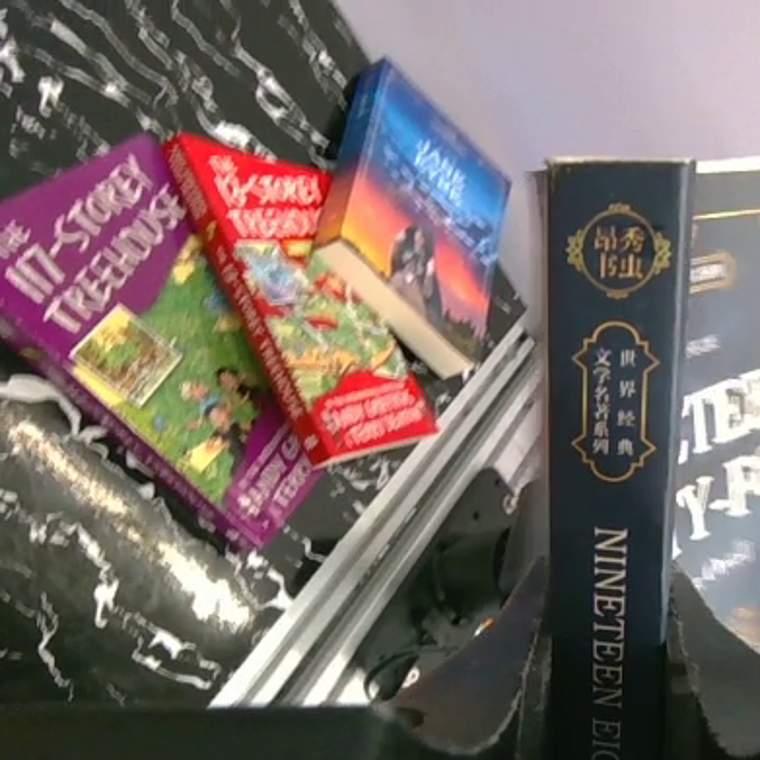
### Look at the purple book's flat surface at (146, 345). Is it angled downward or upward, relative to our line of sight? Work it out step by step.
Normal (right, down, forward): (0.64, -0.29, -0.72)
Result: Up

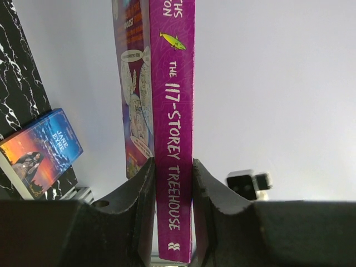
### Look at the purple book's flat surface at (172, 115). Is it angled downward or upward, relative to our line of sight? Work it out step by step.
Normal (right, down, forward): (-0.10, 0.32, -0.94)
Result: Down

